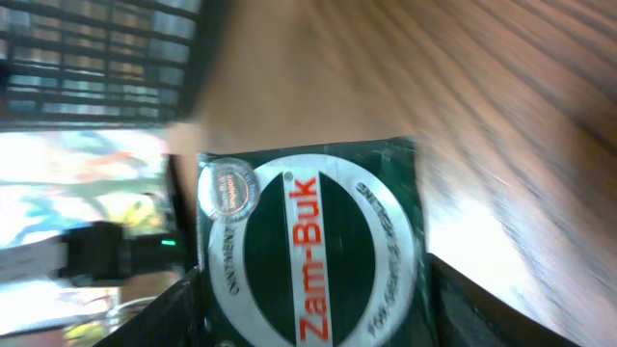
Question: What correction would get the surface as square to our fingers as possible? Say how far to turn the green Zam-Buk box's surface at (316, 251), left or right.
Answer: Turn it 1° right.

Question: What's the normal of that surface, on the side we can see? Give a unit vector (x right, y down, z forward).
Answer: x=-0.01, y=-0.06, z=-1.00

